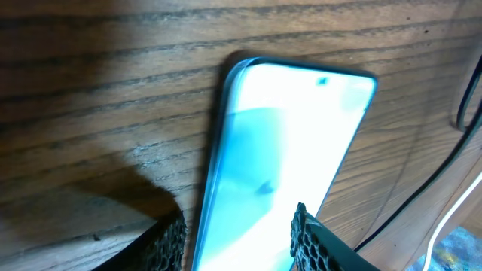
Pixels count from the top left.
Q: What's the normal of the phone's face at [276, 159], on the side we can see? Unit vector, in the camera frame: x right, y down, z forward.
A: (0.46, 0.46, -0.75)
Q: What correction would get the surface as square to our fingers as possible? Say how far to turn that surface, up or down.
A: Turn it 5° up.
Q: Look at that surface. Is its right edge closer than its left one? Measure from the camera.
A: No.
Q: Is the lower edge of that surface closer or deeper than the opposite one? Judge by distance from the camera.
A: Deeper.
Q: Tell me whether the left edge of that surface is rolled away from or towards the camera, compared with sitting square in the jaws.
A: Towards the camera.
